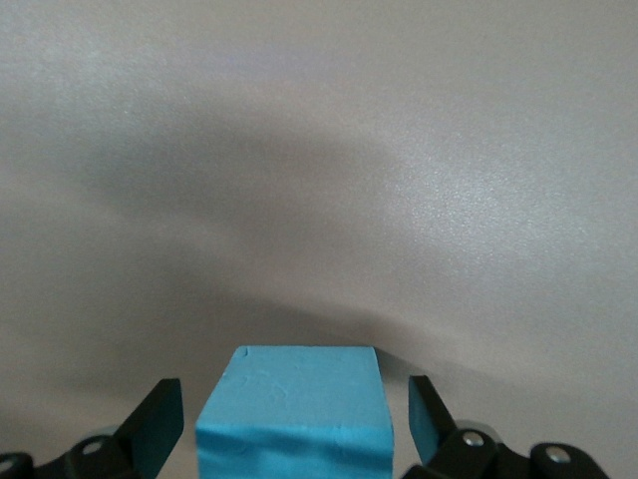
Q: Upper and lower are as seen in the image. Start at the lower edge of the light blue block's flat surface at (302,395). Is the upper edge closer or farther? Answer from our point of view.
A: farther
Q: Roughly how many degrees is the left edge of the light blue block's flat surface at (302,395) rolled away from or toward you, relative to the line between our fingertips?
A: 2 degrees toward
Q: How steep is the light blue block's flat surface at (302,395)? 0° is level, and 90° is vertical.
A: 90 degrees
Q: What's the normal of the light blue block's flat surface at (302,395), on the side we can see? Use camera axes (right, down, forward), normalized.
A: (0.02, -0.99, -0.16)
